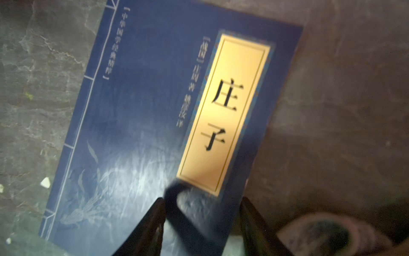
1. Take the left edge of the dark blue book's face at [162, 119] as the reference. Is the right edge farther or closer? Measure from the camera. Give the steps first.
Normal (right, down, forward): x=-0.12, y=0.01, z=-0.99
Result: closer
